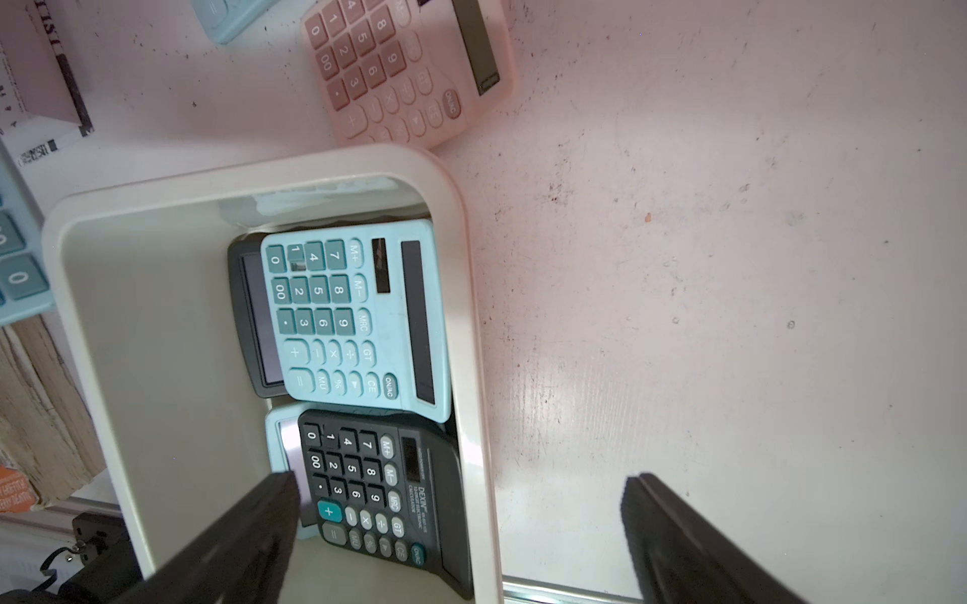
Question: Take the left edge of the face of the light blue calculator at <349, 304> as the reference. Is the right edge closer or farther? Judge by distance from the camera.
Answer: Closer.

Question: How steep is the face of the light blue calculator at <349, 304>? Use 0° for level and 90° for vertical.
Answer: 5 degrees.

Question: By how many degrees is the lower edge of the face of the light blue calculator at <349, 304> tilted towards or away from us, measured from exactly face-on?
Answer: Away from us by 18 degrees.

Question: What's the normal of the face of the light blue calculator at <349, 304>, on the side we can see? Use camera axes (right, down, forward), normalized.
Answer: [-0.21, 0.25, -0.95]

